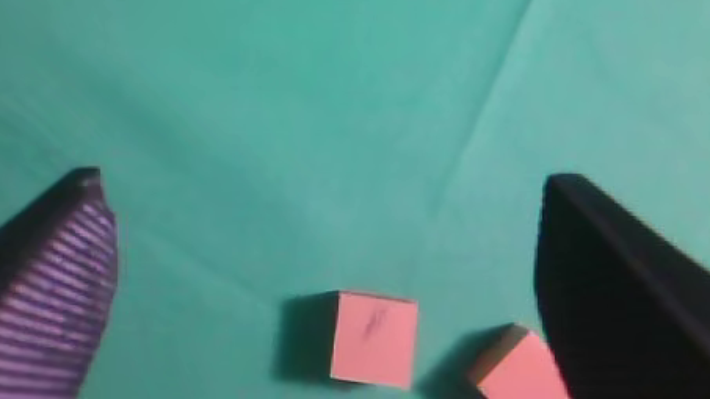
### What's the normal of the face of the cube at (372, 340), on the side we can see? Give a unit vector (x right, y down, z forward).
(0.04, -0.04, -1.00)

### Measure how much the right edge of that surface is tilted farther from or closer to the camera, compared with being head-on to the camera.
Farther by 3°.

